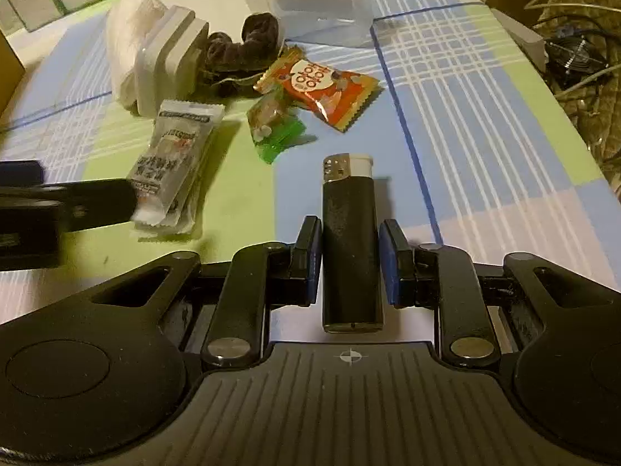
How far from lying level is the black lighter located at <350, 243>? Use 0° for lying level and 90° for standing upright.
4 deg.
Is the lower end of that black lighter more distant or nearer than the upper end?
Nearer.
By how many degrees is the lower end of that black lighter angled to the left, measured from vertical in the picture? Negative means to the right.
-3
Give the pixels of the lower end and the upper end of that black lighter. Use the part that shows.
<354, 332> and <345, 154>
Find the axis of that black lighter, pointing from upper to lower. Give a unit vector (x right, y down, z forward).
[-0.02, 0.85, -0.53]
